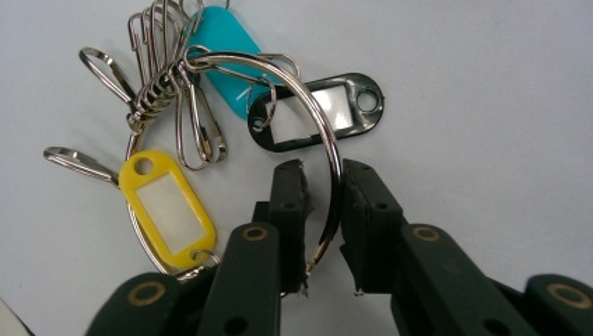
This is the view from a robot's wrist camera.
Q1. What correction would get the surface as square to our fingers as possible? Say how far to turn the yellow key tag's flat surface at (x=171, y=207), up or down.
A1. turn it down by 27 deg

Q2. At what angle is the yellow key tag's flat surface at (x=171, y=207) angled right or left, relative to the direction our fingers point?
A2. right by 12 deg

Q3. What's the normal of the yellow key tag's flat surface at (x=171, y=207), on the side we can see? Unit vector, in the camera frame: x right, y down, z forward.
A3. (0.19, -0.15, -0.97)

